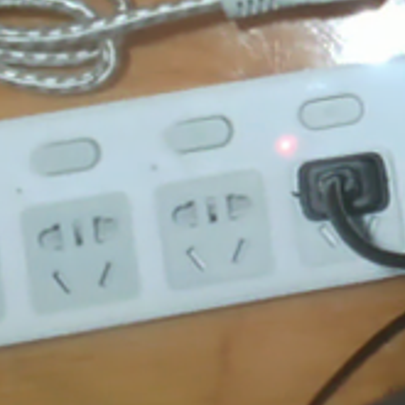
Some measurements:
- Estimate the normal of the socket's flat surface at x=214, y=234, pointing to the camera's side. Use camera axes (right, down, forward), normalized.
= x=-0.18, y=0.04, z=-0.98
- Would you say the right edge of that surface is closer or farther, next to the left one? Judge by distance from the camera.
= Closer.
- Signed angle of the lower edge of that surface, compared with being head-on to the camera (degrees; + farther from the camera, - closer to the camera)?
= 4
